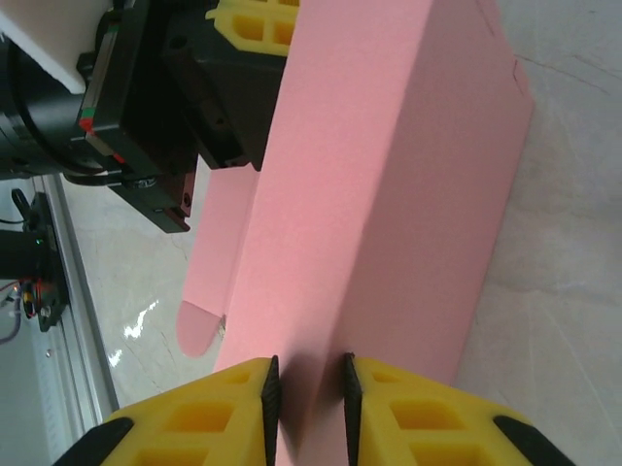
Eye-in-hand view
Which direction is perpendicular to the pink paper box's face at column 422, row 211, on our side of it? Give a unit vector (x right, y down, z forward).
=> x=0.72, y=0.25, z=-0.65
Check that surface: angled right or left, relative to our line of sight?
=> Right
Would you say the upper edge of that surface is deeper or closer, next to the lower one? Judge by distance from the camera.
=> Closer
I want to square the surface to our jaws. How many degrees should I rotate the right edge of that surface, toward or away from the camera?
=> Turn it toward the camera by 45°
